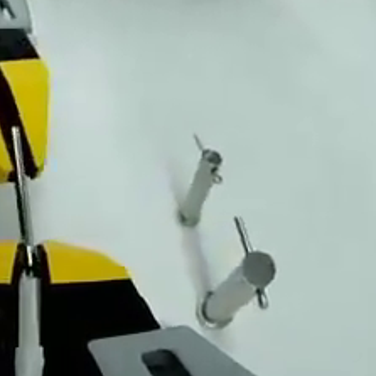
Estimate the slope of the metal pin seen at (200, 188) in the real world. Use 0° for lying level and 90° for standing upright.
89°
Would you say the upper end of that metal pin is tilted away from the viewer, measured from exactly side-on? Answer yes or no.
no
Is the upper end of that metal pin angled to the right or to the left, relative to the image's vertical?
right
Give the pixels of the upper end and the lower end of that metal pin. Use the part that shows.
(214, 151) and (183, 224)
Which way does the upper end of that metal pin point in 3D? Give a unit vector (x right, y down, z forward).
[0.23, -0.61, -0.76]
